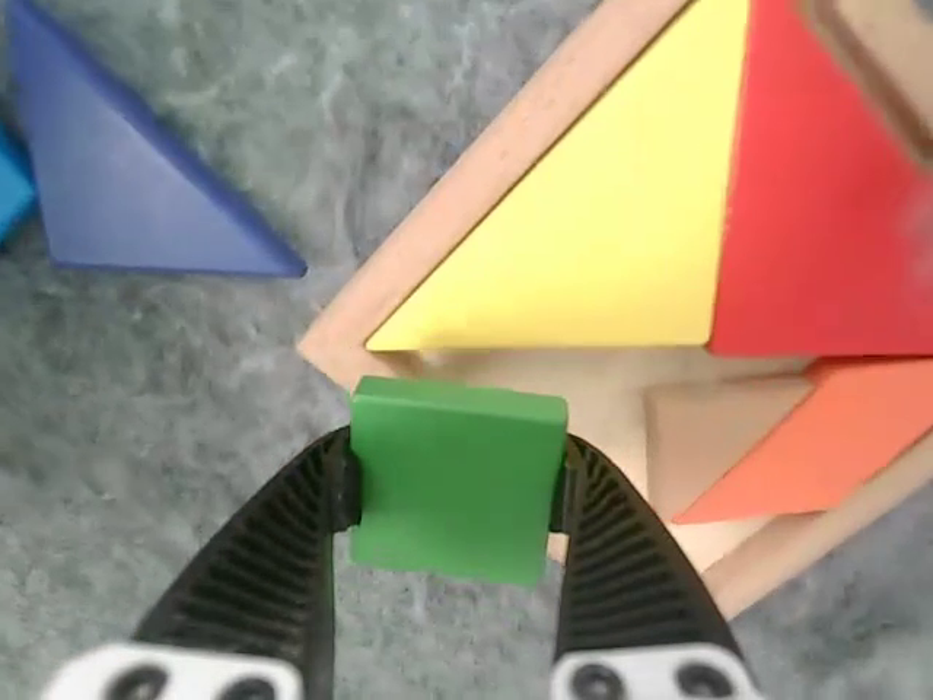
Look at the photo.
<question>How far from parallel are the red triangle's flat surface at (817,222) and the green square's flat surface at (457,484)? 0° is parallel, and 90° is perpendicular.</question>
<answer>6 degrees</answer>
